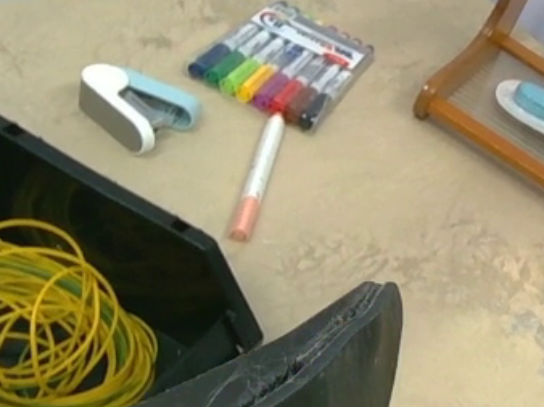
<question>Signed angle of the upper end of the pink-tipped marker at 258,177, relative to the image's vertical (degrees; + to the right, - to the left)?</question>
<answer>18</answer>
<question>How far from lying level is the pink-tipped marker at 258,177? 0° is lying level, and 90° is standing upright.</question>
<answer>0°</answer>
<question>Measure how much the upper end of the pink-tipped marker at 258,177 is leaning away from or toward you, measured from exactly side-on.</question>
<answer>46° away from me</answer>
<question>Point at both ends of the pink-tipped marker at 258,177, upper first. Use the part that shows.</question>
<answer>279,114 and 237,240</answer>
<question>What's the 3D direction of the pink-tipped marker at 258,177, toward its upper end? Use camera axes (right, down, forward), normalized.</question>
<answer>x=0.19, y=-0.69, z=0.70</answer>
